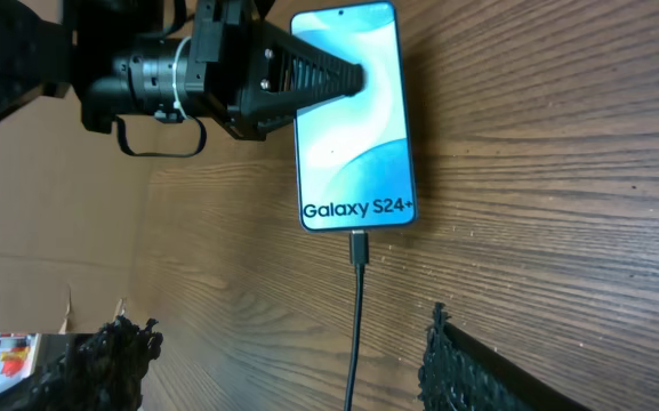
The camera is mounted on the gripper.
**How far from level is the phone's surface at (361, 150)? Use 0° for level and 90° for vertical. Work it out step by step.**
Normal (right, down, forward): (-0.07, -0.08, -0.99)
Up: (-0.72, -0.18, -0.67)
Result: 43 degrees.

